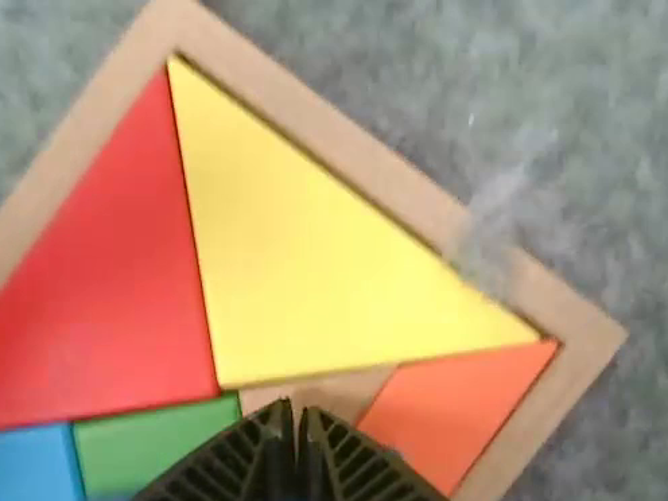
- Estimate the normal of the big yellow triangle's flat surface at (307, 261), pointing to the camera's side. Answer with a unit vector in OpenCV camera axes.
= [0.03, -0.07, -1.00]
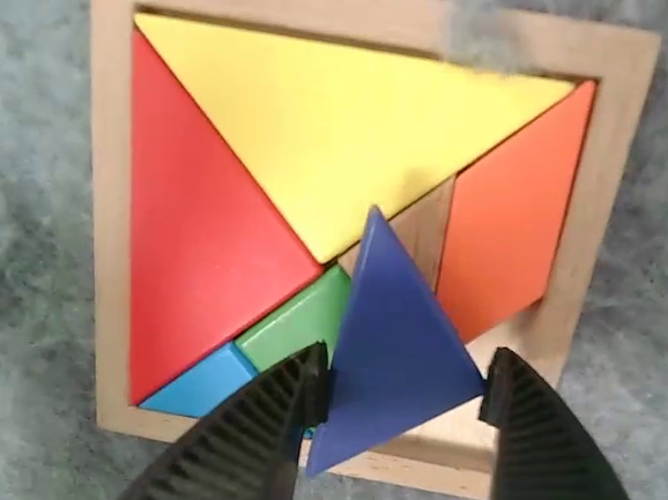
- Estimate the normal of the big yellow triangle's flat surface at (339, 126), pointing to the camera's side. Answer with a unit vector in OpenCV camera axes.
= [-0.18, 0.22, -0.96]
